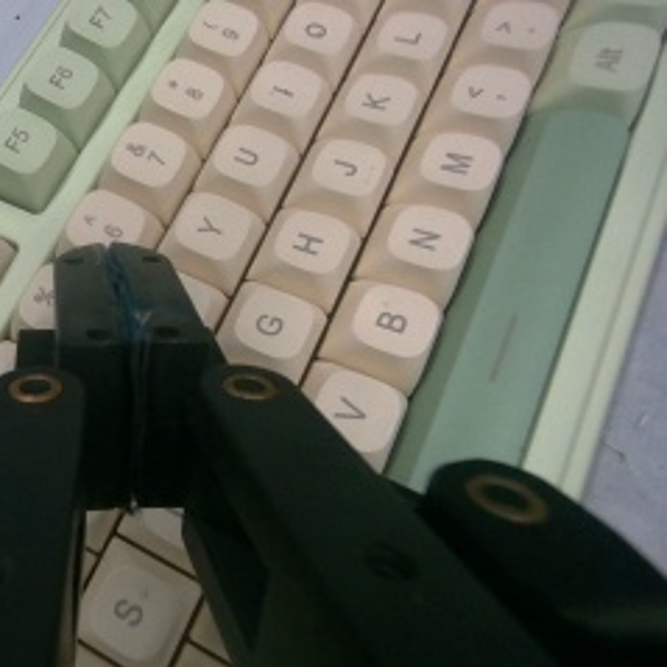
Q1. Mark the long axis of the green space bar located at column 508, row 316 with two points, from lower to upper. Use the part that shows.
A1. column 440, row 497 and column 586, row 110

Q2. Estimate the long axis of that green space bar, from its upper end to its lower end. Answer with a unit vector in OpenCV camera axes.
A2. (-0.35, 0.83, -0.43)

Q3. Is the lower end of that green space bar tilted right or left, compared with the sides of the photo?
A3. Left.

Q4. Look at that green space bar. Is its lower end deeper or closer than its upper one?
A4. Closer.

